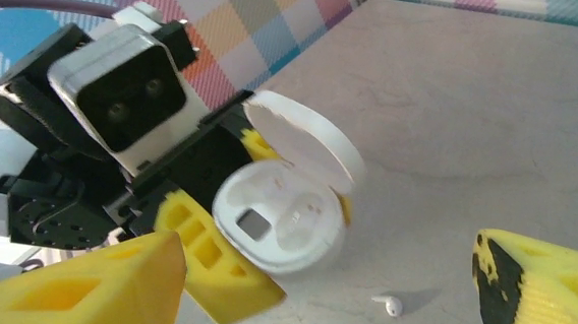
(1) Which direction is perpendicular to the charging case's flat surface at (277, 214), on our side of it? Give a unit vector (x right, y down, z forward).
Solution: x=-0.32, y=-0.63, z=-0.71
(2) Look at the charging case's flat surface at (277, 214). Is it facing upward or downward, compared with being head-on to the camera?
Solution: upward
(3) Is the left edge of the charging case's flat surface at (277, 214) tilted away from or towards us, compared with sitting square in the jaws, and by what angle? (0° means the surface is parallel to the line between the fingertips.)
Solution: 14° away from us
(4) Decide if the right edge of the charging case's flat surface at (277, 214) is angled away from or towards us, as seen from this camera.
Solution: towards us
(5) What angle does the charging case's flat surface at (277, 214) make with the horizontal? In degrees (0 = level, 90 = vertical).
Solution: 7°
